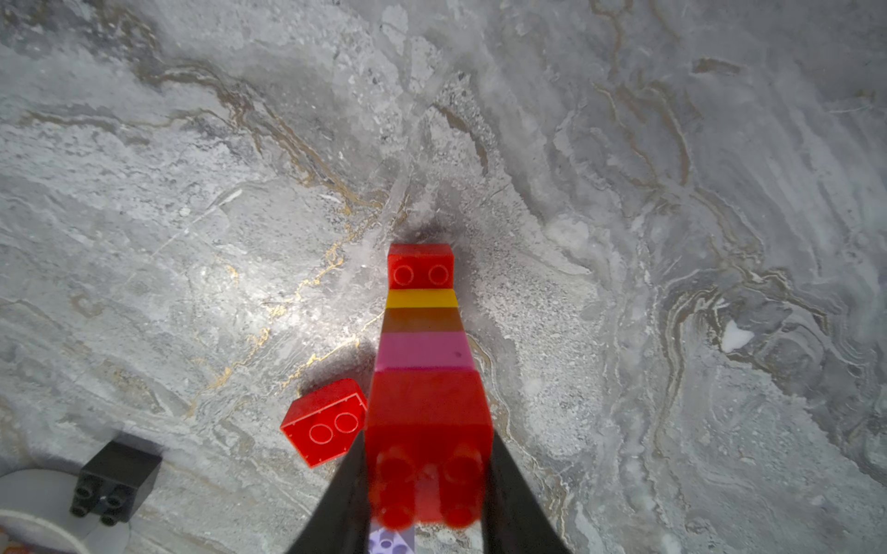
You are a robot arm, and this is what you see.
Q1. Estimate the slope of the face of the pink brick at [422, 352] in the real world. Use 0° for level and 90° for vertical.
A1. 86°.

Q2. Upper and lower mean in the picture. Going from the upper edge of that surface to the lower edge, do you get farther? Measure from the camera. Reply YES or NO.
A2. NO

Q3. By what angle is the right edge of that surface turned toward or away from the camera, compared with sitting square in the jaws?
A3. Away from the camera by 1°.

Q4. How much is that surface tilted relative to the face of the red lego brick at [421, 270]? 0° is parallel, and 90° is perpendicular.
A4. 77°.

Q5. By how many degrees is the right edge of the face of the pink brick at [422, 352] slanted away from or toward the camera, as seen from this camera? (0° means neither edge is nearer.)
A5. Away from the camera by 1°.

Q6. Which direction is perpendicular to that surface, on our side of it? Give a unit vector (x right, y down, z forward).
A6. [0.04, -0.91, -0.41]

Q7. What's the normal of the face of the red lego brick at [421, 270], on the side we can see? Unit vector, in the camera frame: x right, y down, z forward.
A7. [0.14, 0.20, -0.97]

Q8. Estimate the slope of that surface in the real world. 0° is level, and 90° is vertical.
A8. 10°.

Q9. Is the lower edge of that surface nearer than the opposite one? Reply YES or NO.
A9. NO

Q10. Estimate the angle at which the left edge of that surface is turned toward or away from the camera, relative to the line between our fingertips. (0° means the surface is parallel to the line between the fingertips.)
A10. Toward the camera by 6°.

